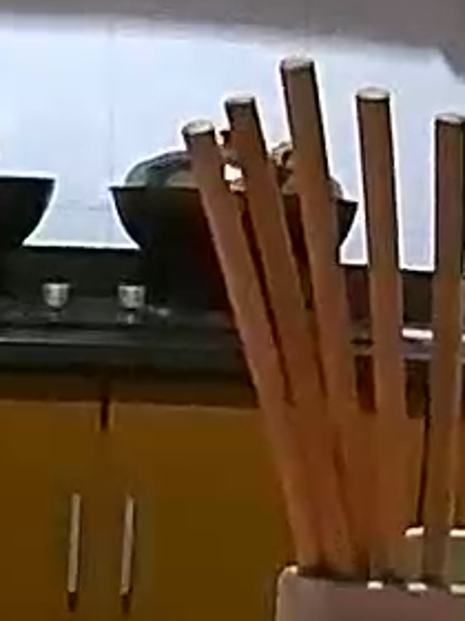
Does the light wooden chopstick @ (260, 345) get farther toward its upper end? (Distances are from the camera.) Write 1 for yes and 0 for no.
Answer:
0
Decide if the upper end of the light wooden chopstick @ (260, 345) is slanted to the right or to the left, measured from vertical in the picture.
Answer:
Left.
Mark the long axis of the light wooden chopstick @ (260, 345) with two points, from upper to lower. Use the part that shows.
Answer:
(195, 122) and (317, 572)
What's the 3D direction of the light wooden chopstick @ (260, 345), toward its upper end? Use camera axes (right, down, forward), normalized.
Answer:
x=-0.24, y=-0.87, z=-0.42
